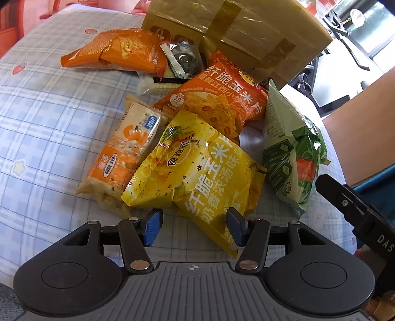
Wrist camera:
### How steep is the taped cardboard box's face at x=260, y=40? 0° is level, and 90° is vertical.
89°

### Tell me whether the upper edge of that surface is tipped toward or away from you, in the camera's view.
toward me

